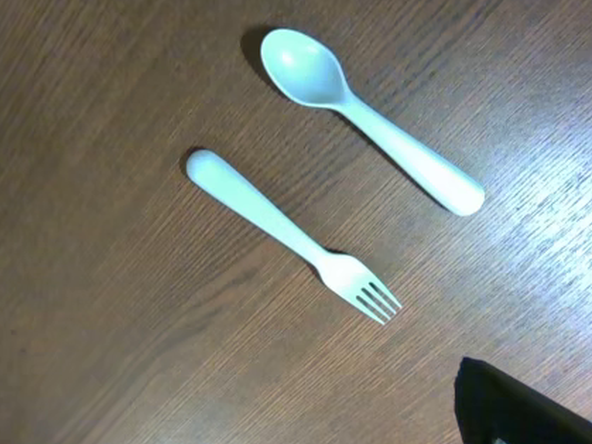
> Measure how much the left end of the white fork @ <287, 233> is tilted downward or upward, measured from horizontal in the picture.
38° up
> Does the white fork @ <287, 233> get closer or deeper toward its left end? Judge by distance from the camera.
Closer
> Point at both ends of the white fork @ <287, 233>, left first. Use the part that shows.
<189, 156> and <394, 315>
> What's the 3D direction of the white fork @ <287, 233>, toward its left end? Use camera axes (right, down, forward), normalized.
[-0.76, -0.60, -0.24]
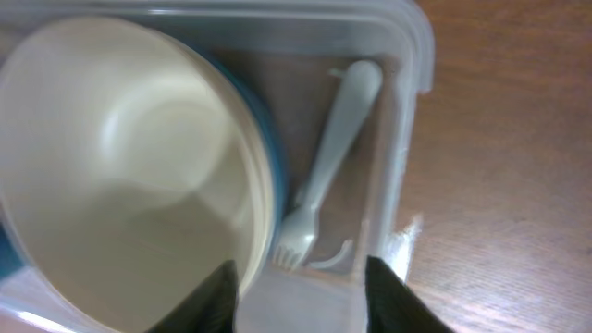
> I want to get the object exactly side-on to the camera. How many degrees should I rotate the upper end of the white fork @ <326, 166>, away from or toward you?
Turn it 20° away from me
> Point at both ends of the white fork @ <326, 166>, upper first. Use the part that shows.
<369, 61> and <284, 268>
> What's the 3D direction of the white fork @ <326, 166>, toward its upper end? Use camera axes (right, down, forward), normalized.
[0.33, -0.88, -0.33]
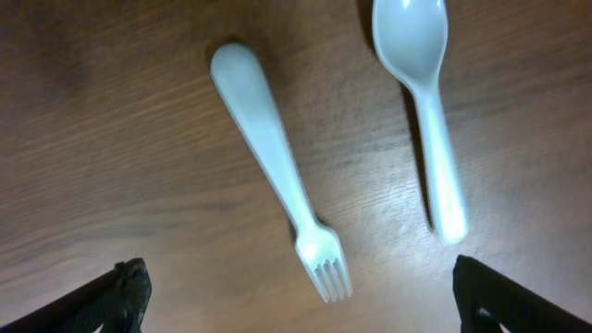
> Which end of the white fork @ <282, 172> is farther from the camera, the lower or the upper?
Lower
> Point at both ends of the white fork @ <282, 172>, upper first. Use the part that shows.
<223, 45> and <342, 299>
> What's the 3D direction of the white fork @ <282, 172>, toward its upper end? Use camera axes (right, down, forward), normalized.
[-0.36, -0.82, -0.44]
